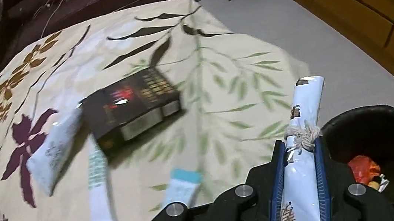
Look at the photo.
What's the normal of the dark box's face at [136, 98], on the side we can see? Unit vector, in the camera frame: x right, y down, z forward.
[-0.04, -0.70, -0.71]

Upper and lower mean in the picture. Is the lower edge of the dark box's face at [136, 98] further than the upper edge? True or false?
False.

